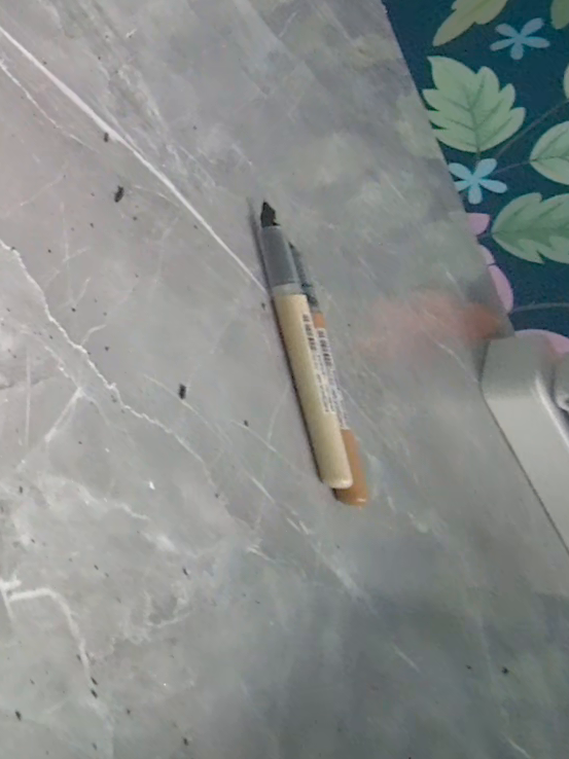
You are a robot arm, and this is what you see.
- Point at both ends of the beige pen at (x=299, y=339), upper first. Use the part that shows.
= (x=261, y=203) and (x=341, y=488)
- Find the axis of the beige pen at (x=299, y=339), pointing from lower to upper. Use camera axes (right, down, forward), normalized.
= [-0.16, -0.98, 0.12]
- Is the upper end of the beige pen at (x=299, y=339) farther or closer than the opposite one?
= Farther.
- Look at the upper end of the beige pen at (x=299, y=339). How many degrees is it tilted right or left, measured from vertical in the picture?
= Left by 16 deg.
